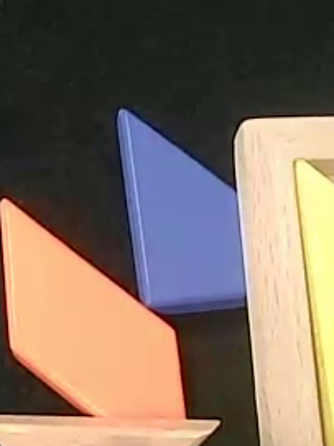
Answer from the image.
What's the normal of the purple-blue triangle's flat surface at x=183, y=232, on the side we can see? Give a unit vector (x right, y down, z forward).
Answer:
[0.09, -0.43, -0.90]
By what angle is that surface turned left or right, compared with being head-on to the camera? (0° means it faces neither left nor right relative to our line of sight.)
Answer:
right by 7°
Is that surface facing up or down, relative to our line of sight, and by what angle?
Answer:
up by 25°
